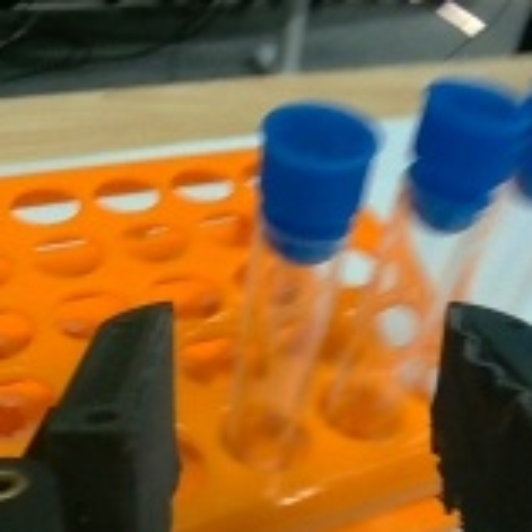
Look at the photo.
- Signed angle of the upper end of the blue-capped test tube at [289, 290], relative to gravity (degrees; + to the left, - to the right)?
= 0
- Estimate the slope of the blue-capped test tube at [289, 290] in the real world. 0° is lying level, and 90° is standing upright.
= 82°
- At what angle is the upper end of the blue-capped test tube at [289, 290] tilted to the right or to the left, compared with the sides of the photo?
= right by 12°
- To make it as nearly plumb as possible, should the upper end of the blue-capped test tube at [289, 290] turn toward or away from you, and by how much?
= turn it away from me by 8°
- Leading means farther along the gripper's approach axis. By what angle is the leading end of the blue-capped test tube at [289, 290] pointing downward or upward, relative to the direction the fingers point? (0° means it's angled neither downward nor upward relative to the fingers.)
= down by 57°
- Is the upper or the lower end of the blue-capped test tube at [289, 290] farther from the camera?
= lower
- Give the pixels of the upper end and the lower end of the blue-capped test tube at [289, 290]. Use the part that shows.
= [328, 105] and [251, 468]
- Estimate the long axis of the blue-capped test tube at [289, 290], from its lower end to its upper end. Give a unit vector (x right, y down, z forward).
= x=0.12, y=-0.70, z=-0.71
